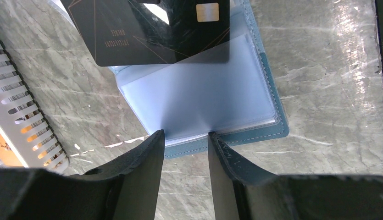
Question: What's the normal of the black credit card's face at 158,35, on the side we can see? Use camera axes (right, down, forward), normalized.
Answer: (-0.10, 0.64, -0.76)

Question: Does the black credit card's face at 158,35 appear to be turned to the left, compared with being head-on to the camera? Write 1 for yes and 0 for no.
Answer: 1

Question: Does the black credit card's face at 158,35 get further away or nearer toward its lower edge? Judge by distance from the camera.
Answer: Further away

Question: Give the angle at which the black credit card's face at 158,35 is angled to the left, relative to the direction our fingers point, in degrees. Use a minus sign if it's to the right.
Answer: 4

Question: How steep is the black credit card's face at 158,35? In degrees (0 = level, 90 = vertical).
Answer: 17 deg

